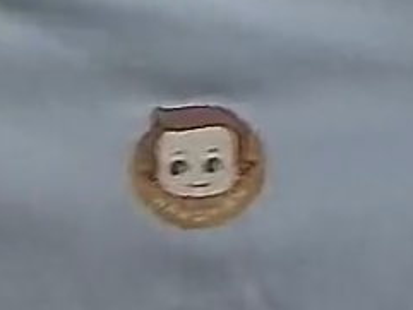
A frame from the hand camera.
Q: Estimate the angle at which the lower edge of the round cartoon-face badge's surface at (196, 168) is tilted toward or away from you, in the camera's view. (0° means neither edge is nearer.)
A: 10 degrees toward
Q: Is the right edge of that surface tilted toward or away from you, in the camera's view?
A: Toward
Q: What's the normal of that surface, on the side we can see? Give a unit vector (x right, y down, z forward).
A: x=-0.13, y=-0.19, z=-0.97
